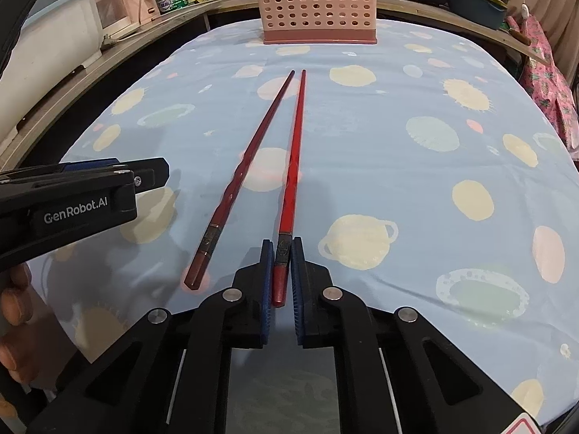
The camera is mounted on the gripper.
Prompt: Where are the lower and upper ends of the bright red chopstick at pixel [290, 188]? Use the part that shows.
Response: [276, 307] and [304, 70]

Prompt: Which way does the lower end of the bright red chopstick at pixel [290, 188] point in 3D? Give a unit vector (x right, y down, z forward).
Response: x=-0.10, y=0.84, z=-0.53

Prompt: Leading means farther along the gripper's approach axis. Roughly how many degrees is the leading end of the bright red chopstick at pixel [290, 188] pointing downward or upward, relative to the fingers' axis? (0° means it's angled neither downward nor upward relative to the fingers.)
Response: Upward by 36 degrees

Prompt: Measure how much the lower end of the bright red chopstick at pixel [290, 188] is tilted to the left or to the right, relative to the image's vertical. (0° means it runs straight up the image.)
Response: To the left by 7 degrees

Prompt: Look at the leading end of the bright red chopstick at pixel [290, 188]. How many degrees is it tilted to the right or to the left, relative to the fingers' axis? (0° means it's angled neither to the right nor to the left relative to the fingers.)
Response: To the right by 8 degrees

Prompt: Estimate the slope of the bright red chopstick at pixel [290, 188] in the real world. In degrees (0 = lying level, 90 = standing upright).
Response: 1 degree

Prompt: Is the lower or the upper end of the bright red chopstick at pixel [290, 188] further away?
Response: The upper end

